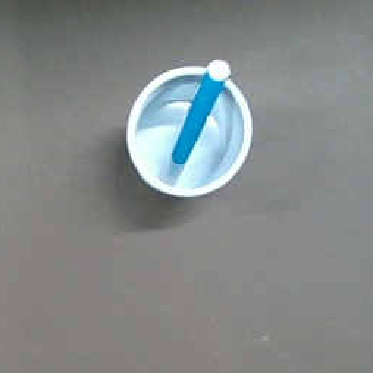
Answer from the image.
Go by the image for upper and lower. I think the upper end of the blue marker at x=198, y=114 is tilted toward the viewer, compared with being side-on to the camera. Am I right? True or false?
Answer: True.
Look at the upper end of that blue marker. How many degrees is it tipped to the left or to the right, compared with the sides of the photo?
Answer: 24 degrees to the right.
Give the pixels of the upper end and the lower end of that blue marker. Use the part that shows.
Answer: x=222, y=60 and x=176, y=163
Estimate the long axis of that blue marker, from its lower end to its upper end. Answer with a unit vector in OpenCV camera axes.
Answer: (0.26, -0.53, -0.80)
